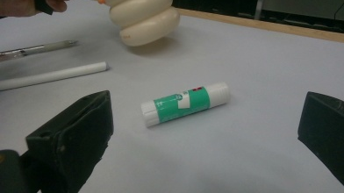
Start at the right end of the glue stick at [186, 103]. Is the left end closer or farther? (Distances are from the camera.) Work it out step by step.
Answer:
Ends: left [143, 115]; right [229, 91]
Axis, right to left (right, down, forward): (-0.95, 0.25, -0.19)
Result: Closer.
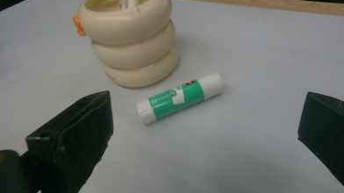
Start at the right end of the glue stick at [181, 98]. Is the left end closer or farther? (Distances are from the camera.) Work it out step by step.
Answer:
Ends: left [139, 114]; right [222, 81]
Axis, right to left (right, down, forward): (-0.92, 0.36, -0.15)
Result: Closer.
